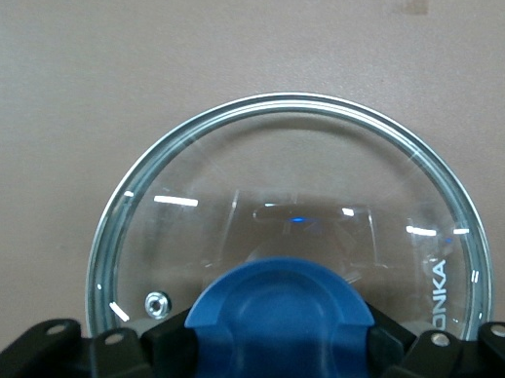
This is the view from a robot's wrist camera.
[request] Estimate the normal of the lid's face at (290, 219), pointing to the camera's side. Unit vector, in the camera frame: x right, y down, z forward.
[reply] x=-0.19, y=0.04, z=-0.98
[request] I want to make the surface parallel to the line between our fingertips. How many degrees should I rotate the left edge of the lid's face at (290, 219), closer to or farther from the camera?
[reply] Turn it 1° closer to the camera
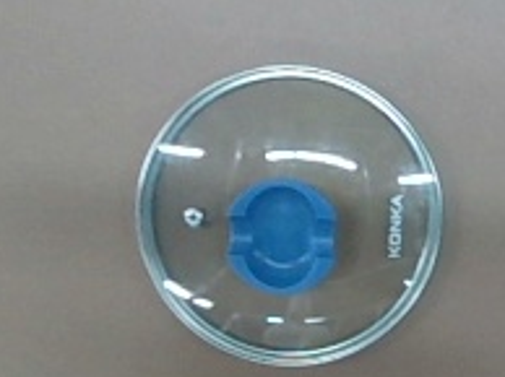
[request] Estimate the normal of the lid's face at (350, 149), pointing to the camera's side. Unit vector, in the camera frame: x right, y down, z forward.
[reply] x=-0.11, y=0.16, z=-0.98
